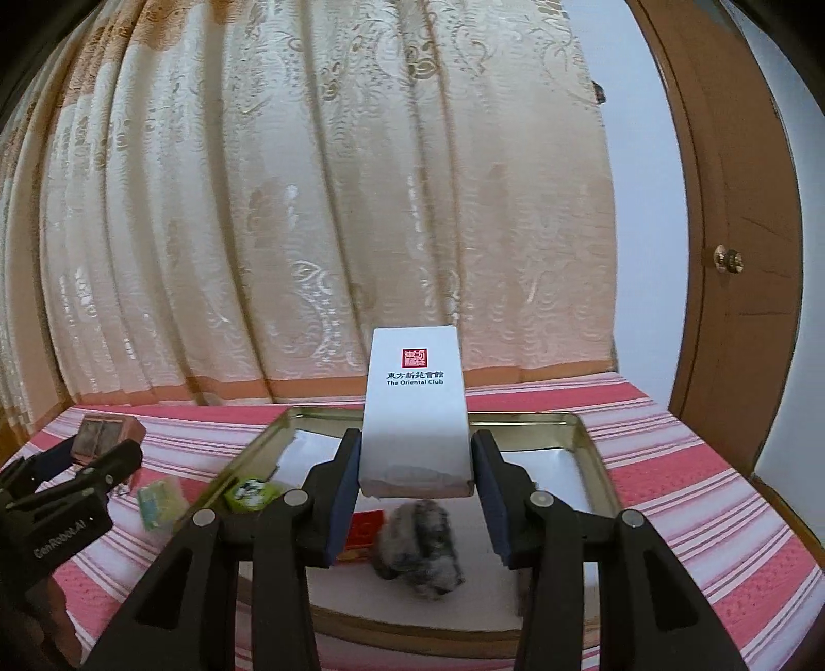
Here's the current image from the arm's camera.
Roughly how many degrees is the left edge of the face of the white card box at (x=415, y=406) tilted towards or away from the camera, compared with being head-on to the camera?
6 degrees away from the camera

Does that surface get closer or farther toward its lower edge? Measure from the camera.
closer

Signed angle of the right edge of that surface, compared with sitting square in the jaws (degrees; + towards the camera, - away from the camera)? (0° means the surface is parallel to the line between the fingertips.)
5

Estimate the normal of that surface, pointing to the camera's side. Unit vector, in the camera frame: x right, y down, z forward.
(-0.10, -0.68, -0.72)

